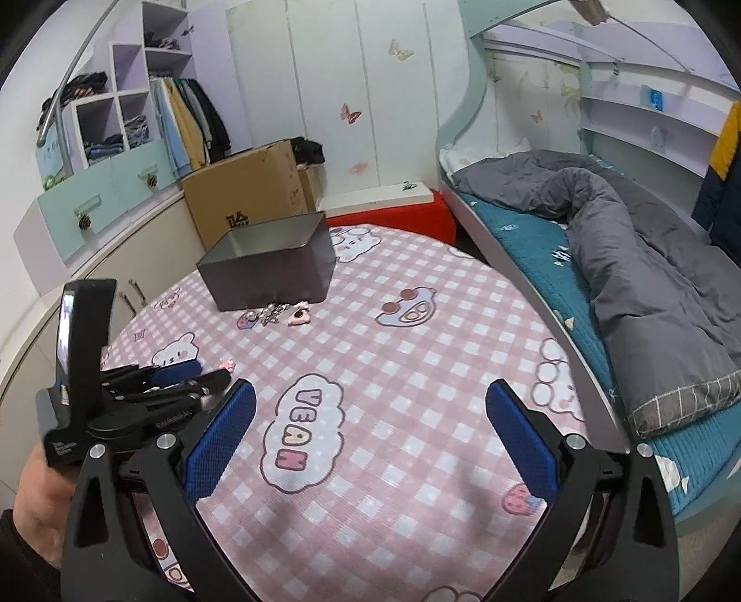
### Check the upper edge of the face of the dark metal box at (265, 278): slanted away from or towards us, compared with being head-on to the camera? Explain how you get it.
Normal (right, down, forward): x=-0.04, y=0.63, z=-0.78
Result: towards us

